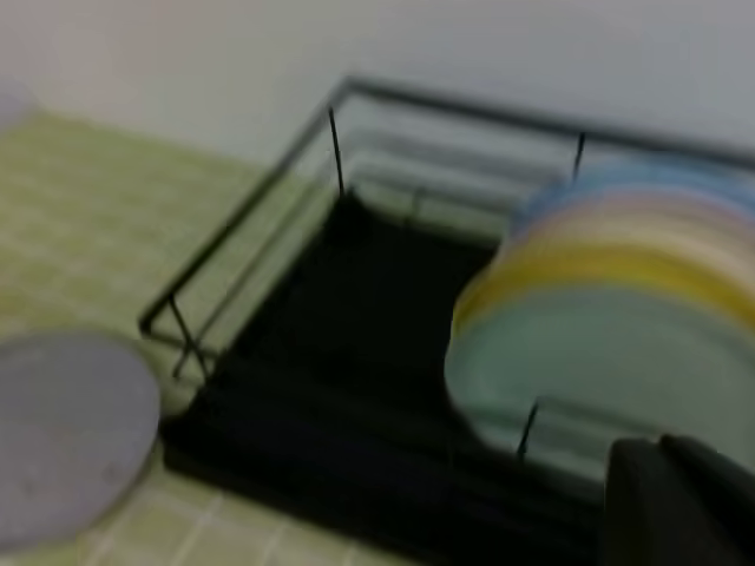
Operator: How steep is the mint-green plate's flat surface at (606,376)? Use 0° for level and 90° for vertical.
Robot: 72 deg
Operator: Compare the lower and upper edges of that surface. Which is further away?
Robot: lower
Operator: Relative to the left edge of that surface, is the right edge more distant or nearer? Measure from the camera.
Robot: nearer
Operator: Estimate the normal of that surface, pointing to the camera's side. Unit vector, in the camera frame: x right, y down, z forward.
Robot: [-0.46, 0.43, -0.77]
